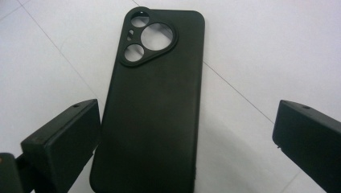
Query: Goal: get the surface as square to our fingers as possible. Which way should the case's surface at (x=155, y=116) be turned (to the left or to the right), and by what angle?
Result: Turn it to the right by 4°.
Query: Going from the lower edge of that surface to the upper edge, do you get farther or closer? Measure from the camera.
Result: Farther.
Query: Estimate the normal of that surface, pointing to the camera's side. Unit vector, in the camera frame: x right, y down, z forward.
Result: (-0.05, -0.27, -0.96)
